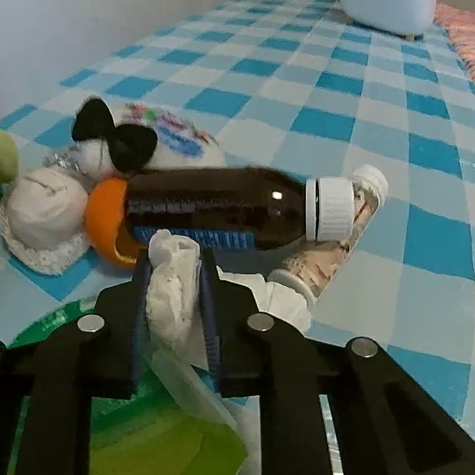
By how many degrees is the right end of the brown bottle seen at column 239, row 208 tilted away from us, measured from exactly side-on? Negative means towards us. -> -6
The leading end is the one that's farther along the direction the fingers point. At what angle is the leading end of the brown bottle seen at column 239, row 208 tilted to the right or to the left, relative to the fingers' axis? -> 72° to the left
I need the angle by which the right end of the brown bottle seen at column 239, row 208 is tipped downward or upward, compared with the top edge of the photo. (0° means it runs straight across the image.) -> 6° downward
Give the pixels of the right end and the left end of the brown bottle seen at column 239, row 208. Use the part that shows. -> column 352, row 218 and column 125, row 195
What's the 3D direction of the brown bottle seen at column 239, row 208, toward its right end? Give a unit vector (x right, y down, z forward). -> [0.99, 0.12, -0.09]
